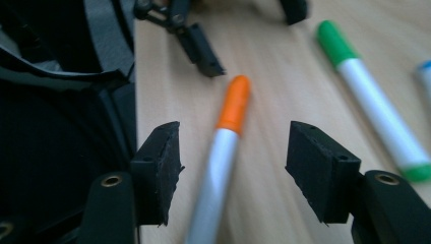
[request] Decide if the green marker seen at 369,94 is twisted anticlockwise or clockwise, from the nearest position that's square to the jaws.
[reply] Anticlockwise.
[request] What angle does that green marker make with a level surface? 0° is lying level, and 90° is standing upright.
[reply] 2°.
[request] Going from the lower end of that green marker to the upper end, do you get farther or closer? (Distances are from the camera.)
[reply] Farther.
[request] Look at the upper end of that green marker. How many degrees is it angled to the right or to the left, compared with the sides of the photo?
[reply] 35° left.
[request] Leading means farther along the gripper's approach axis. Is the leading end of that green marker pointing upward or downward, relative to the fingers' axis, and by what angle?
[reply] 44° up.
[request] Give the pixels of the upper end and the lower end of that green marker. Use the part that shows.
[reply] 319,23 and 428,179
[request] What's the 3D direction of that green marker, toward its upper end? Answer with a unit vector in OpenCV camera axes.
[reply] x=-0.24, y=-0.86, z=0.45
